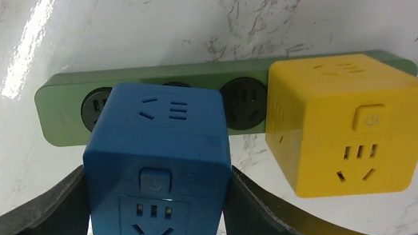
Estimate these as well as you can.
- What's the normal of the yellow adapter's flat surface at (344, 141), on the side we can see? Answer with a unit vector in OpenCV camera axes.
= [0.12, 0.42, -0.90]
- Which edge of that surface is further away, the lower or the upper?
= the lower edge
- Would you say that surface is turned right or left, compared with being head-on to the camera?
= right
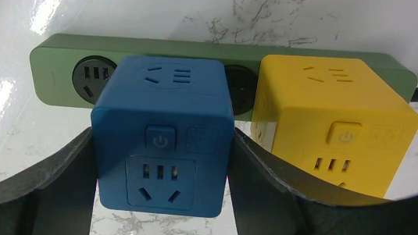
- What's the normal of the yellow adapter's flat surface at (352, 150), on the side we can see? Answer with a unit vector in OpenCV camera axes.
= [-0.01, 0.54, -0.84]
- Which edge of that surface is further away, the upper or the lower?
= the lower edge
